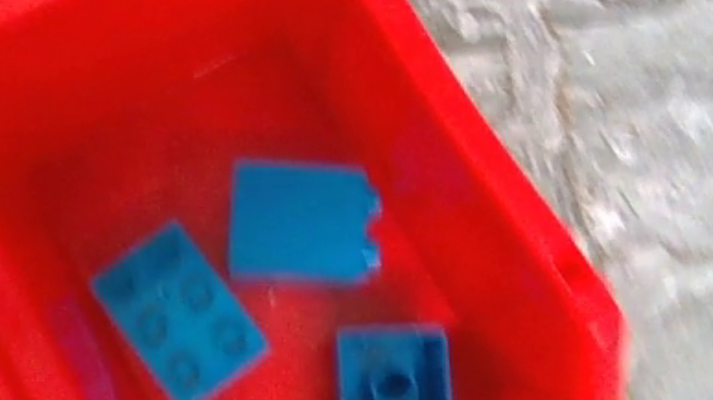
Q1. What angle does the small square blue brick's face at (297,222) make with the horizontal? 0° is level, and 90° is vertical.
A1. 1°

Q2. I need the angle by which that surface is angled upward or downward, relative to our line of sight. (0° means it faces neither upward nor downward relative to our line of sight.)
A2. Upward by 11°

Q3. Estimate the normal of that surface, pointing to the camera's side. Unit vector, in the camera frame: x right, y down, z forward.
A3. [0.11, -0.22, -0.97]

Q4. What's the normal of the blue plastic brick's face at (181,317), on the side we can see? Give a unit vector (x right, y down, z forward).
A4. [0.11, -0.20, -0.97]

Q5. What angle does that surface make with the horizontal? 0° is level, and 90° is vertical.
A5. 2°

